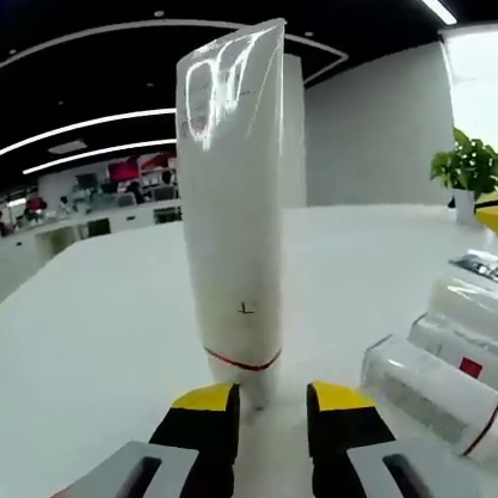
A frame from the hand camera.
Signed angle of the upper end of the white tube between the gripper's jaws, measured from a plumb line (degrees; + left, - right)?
-1
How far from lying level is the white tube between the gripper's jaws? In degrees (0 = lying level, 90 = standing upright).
89 degrees
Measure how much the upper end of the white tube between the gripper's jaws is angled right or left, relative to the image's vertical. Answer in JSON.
{"direction": "left", "degrees": 3}
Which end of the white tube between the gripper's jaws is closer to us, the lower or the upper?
upper
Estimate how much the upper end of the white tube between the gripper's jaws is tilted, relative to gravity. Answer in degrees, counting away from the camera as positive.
1
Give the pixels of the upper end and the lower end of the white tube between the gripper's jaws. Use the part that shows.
[228, 19] and [249, 407]
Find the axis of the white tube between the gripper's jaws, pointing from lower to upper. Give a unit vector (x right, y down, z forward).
[-0.05, -0.97, -0.24]
